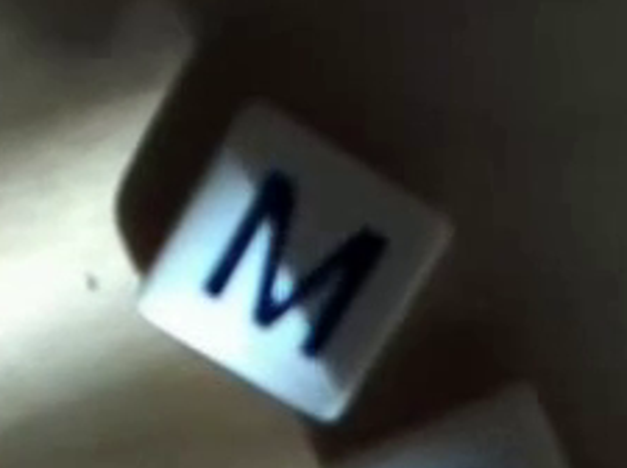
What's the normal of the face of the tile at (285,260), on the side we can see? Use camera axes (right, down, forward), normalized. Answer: (-0.04, 0.12, -0.99)
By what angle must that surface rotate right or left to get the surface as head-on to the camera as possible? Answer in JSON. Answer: {"turn": "right", "degrees": 3}
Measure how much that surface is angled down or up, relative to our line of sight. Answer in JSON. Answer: {"direction": "down", "degrees": 8}
